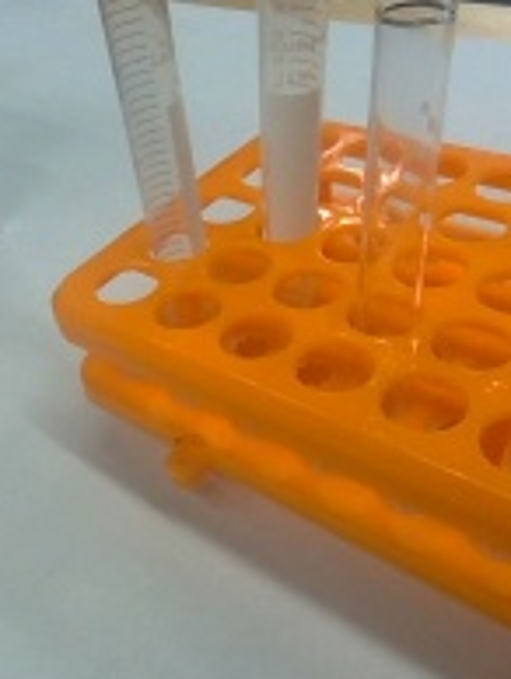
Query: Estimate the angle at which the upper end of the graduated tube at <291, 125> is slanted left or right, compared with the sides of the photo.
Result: right by 2°
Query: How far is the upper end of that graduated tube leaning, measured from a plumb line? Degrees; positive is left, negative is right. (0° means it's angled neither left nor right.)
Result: -4
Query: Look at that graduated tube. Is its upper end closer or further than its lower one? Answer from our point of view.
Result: closer
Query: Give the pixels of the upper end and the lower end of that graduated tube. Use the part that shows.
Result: <294, 0> and <287, 239>
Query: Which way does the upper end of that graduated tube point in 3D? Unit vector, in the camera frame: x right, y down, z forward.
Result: x=-0.01, y=-0.77, z=-0.64
